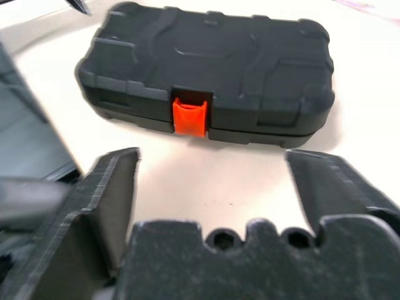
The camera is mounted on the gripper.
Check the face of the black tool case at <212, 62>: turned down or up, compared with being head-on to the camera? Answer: Up.
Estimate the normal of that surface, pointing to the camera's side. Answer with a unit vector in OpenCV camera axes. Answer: (0.00, -0.52, -0.85)
